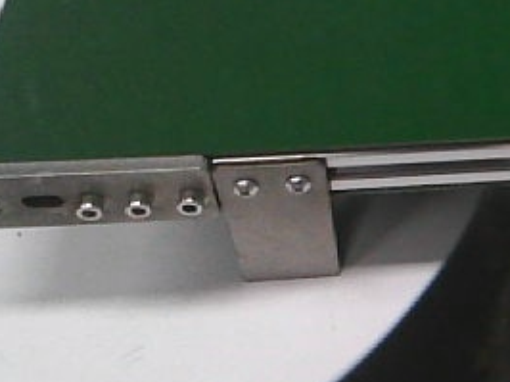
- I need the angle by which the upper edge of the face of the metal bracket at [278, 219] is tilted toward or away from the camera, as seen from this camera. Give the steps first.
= Normal (right, down, forward): x=-0.06, y=0.83, z=-0.55
Result: 58 degrees toward the camera
